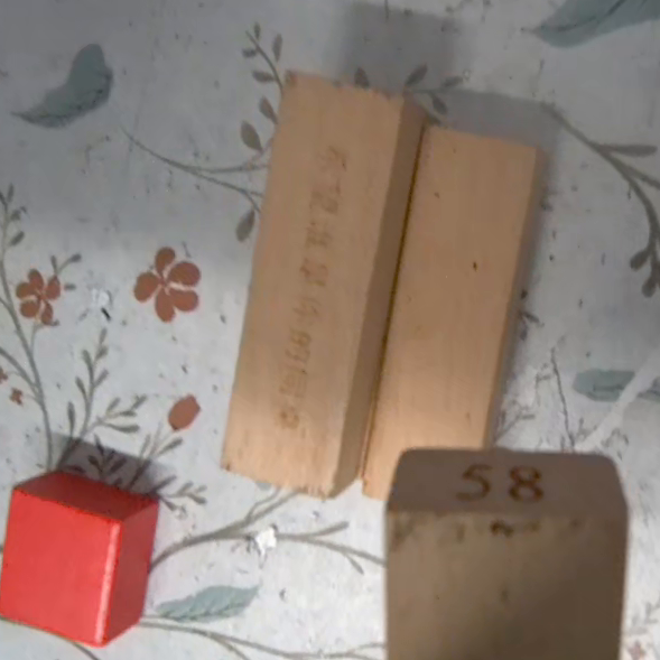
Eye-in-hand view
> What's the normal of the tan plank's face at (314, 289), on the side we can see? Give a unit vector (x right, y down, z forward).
[-0.40, 0.10, -0.91]
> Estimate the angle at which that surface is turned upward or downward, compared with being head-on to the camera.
3° downward
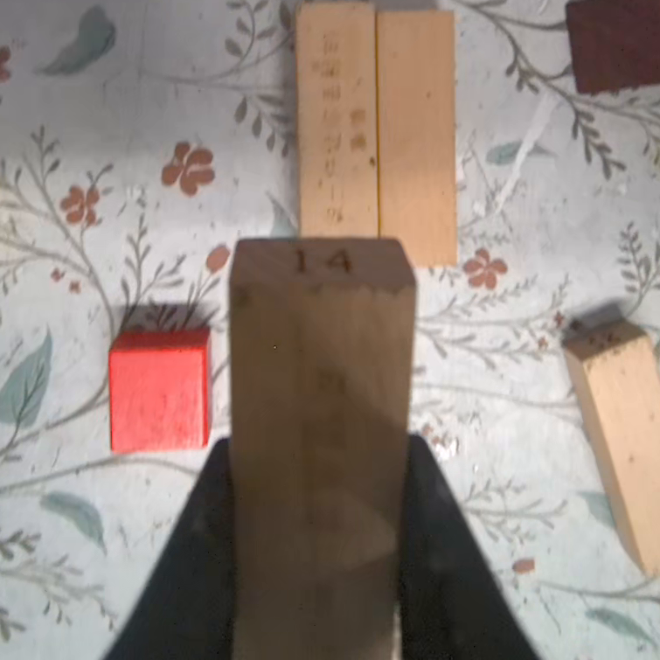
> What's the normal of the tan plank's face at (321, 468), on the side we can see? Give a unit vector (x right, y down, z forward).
[0.02, 0.48, -0.88]
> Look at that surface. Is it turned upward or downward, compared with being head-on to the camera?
downward
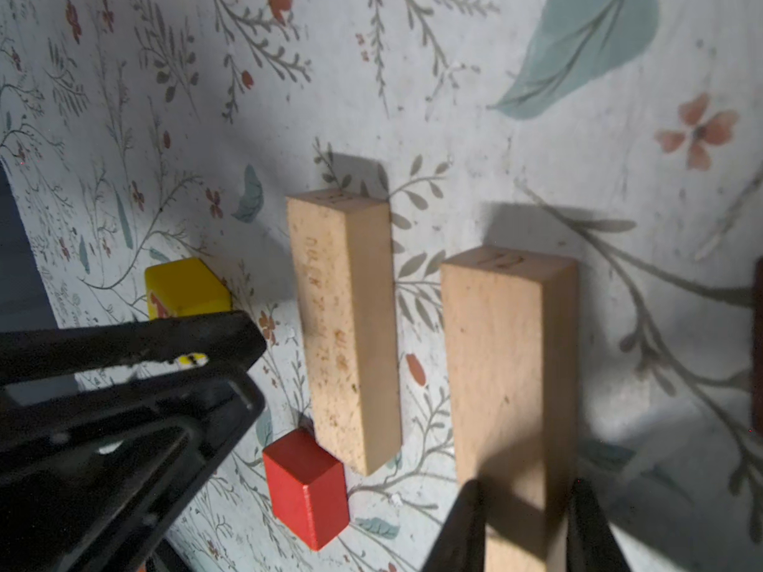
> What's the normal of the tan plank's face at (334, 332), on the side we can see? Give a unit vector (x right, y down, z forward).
[-0.75, 0.29, -0.59]
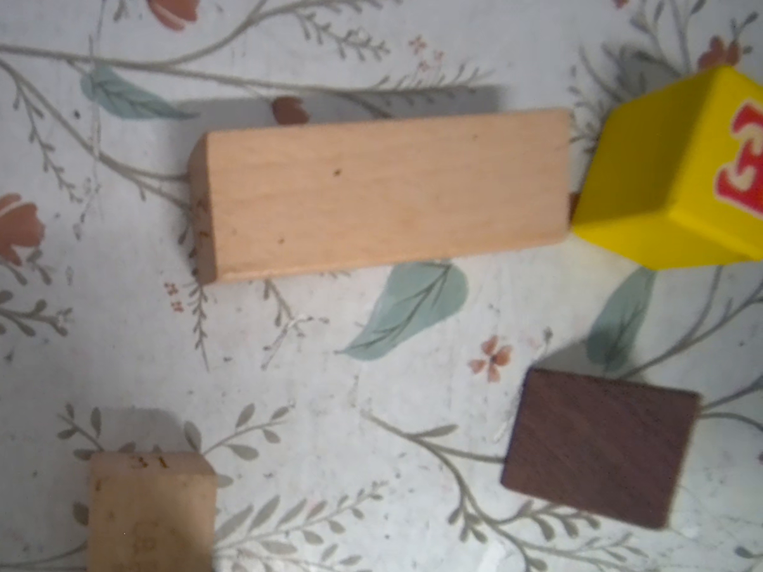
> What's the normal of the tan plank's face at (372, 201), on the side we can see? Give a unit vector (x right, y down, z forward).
[0.58, -0.05, -0.81]
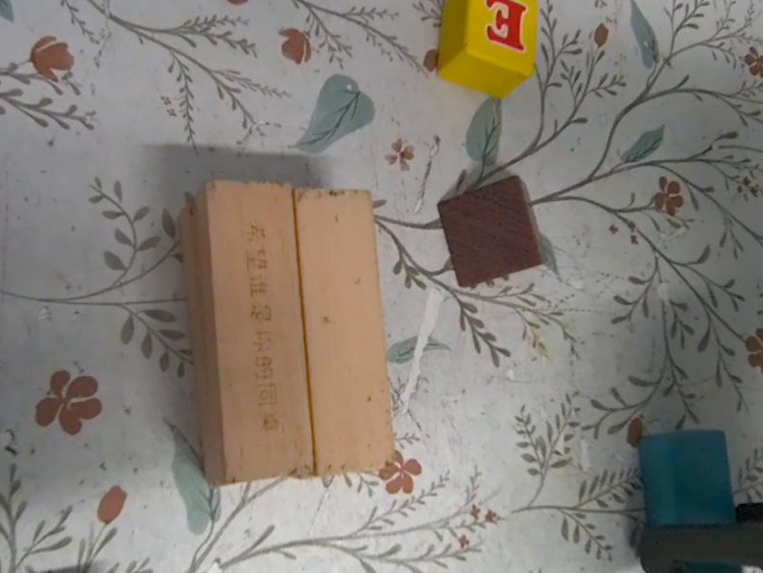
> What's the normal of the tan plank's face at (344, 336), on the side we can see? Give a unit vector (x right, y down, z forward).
[0.45, -0.17, -0.88]
